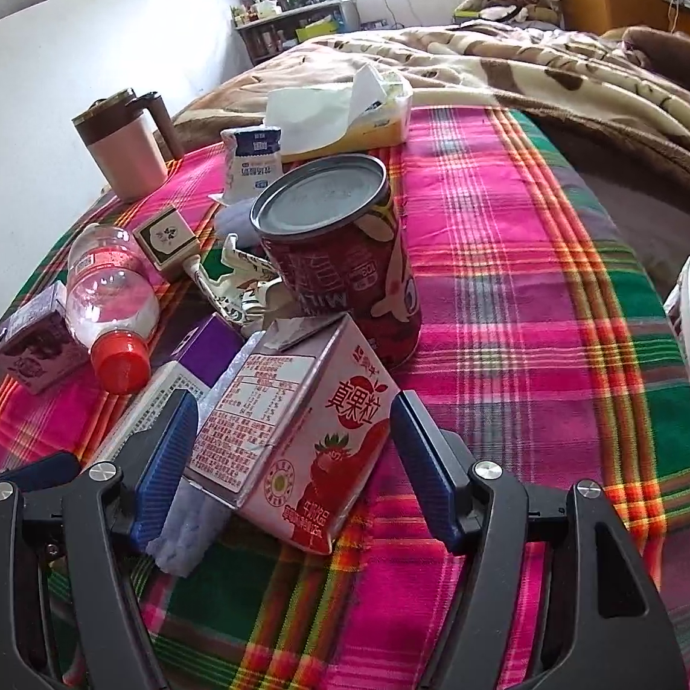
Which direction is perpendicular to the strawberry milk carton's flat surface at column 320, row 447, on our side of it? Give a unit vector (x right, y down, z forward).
x=0.72, y=0.00, z=-0.70
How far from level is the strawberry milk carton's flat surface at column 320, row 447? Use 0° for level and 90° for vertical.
66 degrees
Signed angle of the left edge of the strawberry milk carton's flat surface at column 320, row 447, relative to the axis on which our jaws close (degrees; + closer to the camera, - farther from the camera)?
37
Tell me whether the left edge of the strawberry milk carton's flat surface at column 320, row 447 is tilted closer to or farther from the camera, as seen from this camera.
Closer
